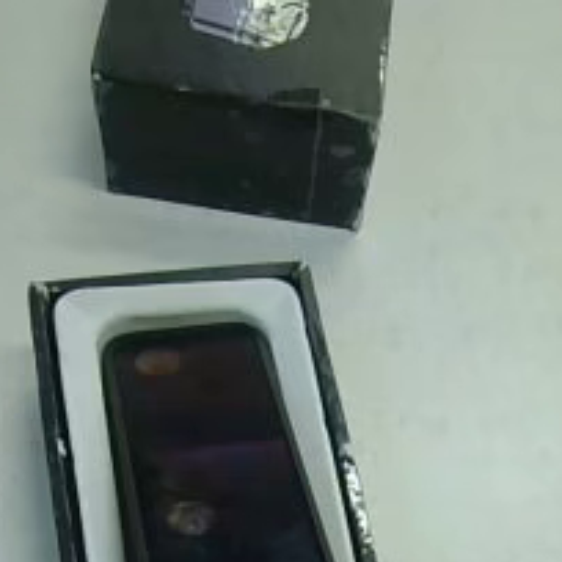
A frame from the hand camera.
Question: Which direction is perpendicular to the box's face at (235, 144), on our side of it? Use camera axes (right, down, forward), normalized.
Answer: [-0.12, 0.68, -0.73]

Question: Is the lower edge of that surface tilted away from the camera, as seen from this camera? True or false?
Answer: true

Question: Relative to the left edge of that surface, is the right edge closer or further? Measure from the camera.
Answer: closer

